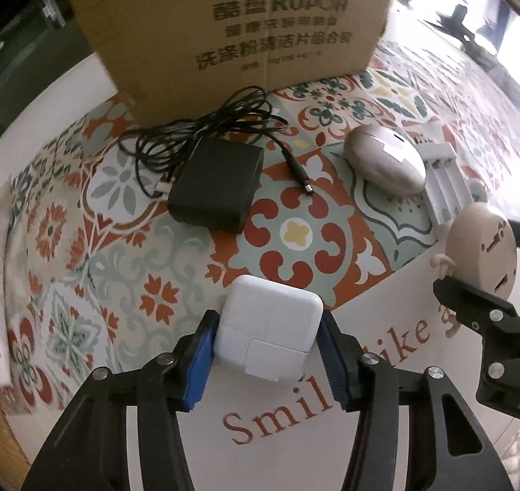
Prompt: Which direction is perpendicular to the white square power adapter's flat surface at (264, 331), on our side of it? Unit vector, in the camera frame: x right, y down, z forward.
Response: [-0.05, -0.28, -0.96]

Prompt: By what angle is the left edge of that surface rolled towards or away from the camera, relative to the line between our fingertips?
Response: away from the camera by 2 deg

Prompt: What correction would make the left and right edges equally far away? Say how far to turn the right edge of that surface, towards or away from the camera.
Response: turn it away from the camera by 2 deg

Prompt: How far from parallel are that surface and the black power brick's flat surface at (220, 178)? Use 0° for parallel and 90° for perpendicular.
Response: 11 deg

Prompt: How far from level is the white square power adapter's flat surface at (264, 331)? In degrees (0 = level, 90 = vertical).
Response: 2 deg

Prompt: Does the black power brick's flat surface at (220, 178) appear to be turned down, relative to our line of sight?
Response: no

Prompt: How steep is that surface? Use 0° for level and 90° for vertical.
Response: 9 deg

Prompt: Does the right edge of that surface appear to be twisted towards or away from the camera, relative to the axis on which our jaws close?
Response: away from the camera

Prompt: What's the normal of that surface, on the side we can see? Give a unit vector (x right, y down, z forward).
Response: [0.14, -0.23, -0.96]

